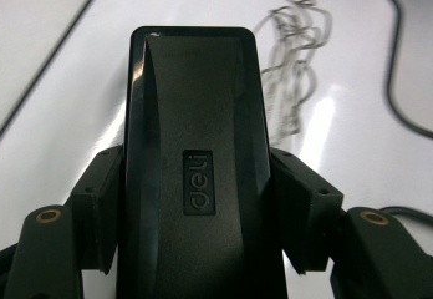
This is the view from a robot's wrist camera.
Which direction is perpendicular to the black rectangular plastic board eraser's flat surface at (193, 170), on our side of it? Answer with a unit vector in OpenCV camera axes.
(0.18, -0.31, -0.93)
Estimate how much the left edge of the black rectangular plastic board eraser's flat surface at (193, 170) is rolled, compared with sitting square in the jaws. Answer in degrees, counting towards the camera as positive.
1
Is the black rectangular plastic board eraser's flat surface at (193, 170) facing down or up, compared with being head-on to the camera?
up
